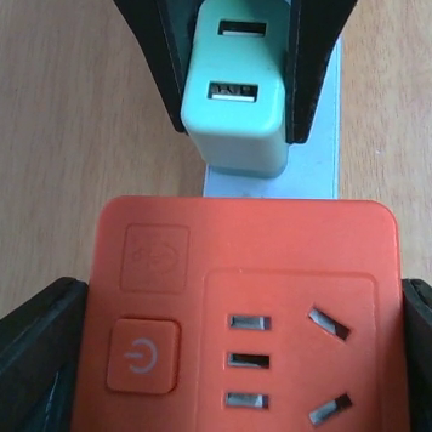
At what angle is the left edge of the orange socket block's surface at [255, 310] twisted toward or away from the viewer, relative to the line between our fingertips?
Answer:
Away by 6 degrees
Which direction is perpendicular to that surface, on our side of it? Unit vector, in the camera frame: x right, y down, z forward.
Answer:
(-0.15, -0.20, -0.97)
